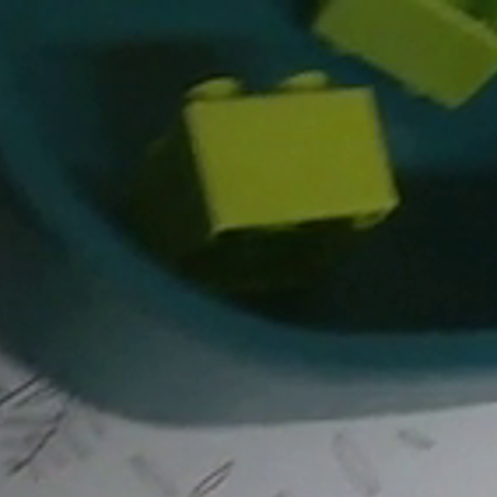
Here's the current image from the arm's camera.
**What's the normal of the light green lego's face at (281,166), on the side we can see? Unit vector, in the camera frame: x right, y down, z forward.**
(0.38, -0.40, -0.84)

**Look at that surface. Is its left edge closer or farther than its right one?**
Closer

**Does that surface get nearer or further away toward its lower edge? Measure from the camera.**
Nearer

